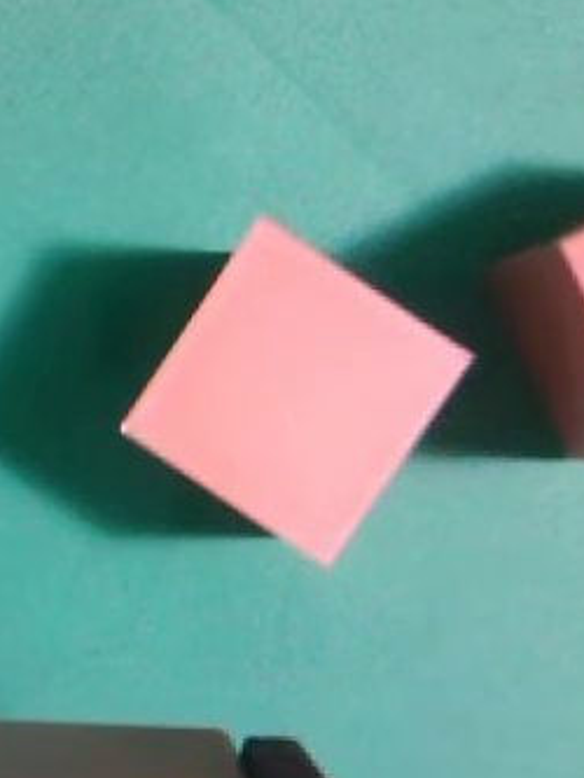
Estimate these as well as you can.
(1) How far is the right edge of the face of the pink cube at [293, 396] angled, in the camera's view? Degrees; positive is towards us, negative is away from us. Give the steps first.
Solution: Normal (right, down, forward): (0.13, -0.04, -0.99)
Result: -8
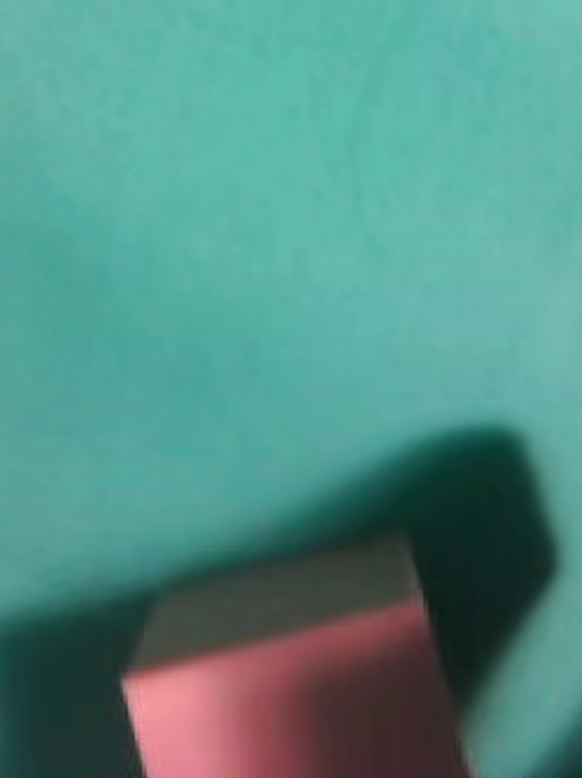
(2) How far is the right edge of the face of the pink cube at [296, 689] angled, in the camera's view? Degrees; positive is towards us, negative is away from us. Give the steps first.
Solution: Normal (right, down, forward): (-0.05, 0.03, -1.00)
Result: 2
